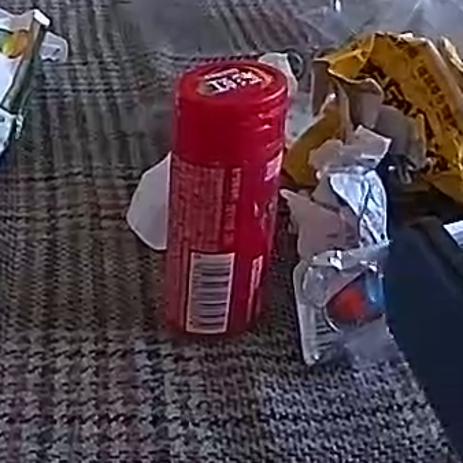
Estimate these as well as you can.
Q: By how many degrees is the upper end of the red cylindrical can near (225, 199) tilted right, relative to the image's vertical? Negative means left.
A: 4
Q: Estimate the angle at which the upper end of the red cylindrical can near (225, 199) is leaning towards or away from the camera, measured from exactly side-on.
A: 34 deg towards.
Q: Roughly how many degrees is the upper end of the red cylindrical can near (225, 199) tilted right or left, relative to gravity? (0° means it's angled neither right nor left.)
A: 1 deg left.
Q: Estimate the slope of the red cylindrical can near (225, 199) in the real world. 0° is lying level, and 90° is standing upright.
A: 86 deg.
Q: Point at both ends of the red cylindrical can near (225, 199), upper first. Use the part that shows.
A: (233, 53) and (212, 344)
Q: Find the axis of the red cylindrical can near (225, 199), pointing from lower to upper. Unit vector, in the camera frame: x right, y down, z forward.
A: [0.06, -0.82, -0.57]
